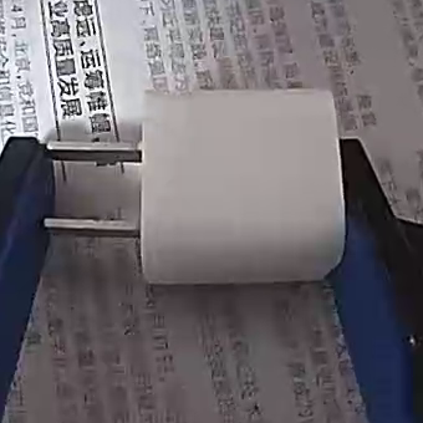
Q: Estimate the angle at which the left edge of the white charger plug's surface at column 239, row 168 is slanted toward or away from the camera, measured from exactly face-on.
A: Toward by 5 degrees.
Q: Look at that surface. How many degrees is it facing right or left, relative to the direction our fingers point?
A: Left by 1 degree.
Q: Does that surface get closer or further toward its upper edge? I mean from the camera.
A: Further.
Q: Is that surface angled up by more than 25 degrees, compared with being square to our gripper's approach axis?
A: Yes.
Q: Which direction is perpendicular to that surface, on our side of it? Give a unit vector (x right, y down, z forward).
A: (0.04, -0.15, -0.99)
